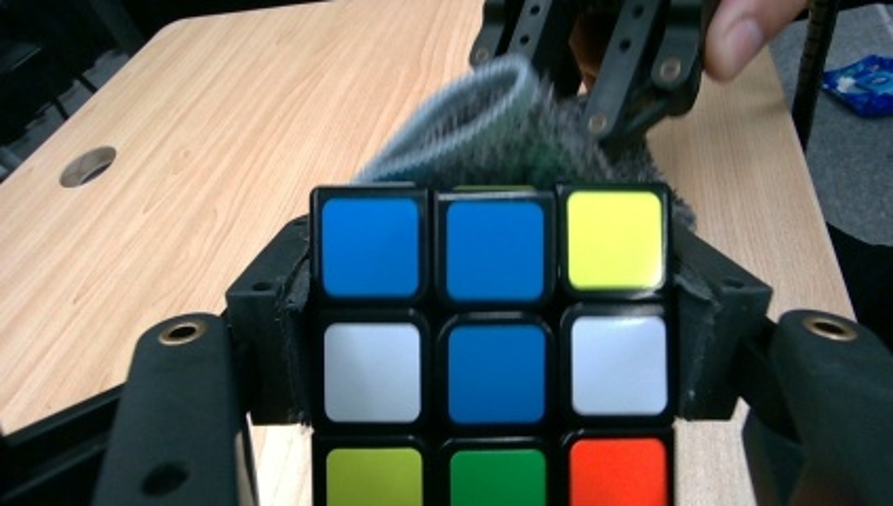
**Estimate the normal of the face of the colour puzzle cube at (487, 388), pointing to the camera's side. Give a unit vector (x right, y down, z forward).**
[-0.01, -0.02, -1.00]

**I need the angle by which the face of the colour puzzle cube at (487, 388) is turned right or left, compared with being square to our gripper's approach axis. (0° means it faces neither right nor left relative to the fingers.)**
0 deg

